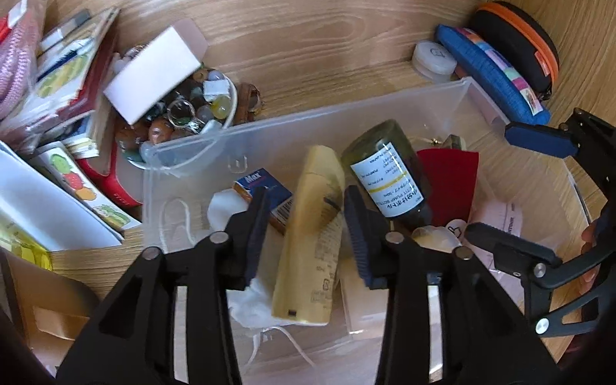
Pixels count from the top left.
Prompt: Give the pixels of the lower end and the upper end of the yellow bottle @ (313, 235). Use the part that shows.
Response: (297, 323) and (327, 146)

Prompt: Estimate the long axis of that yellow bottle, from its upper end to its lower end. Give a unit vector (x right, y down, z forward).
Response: [-0.16, 0.88, -0.44]

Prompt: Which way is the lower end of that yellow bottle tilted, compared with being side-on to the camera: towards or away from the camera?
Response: towards

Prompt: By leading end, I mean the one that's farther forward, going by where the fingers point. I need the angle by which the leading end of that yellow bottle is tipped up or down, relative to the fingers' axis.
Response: 34 degrees up

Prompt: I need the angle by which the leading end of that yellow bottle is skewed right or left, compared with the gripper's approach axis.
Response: 11 degrees right

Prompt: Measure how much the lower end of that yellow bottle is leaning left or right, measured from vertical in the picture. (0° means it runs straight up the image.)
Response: 9 degrees left

